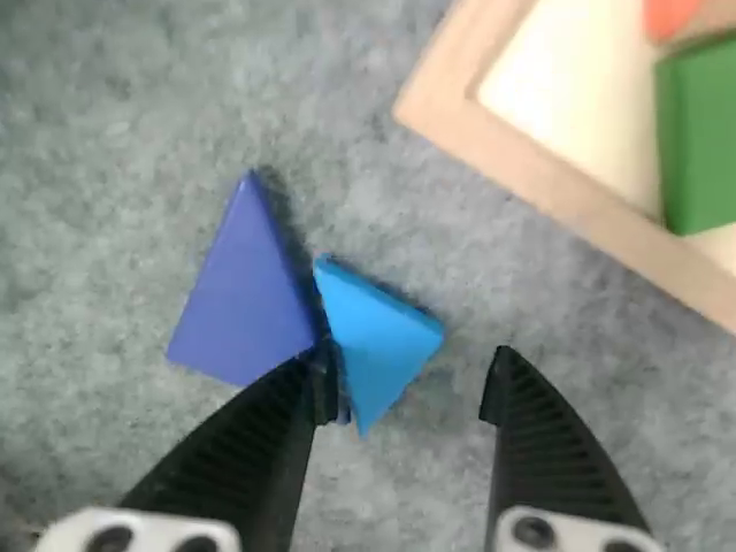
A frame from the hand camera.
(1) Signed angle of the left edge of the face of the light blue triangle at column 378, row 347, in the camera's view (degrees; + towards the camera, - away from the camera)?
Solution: -4
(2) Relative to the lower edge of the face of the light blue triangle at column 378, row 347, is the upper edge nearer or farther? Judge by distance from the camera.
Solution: nearer
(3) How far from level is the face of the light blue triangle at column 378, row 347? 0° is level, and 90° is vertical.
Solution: 5°
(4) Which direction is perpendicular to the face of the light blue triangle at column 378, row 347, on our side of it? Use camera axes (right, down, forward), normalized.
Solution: [-0.08, 0.44, -0.89]
